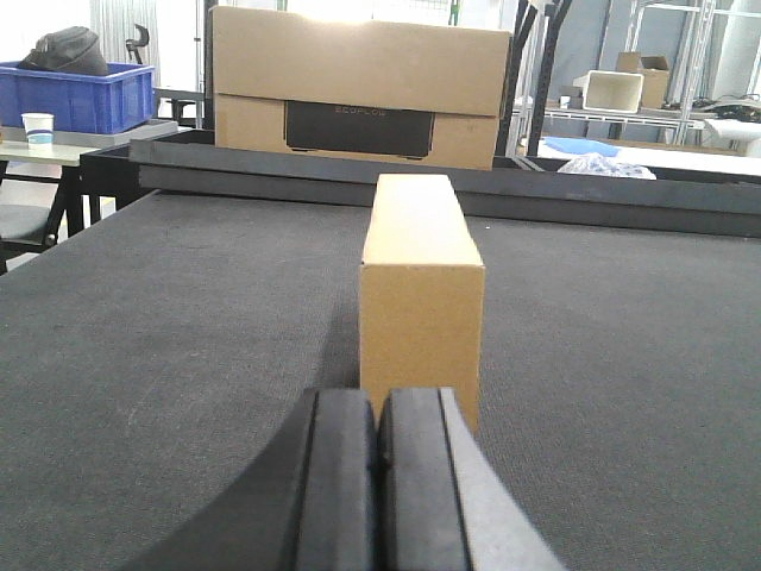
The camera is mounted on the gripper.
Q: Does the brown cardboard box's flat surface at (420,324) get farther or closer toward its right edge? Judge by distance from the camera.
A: farther
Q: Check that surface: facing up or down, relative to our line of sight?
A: down
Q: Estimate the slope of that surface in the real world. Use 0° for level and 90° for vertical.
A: 89 deg
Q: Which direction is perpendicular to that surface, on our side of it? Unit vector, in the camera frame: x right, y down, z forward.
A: [0.08, 0.39, -0.92]
